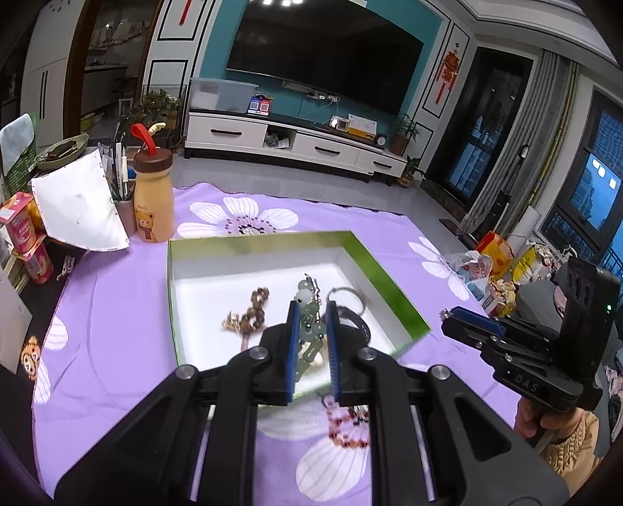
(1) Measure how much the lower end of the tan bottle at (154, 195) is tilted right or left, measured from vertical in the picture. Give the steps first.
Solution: Ends: lower (157, 242); upper (154, 148)
Result: 2° right
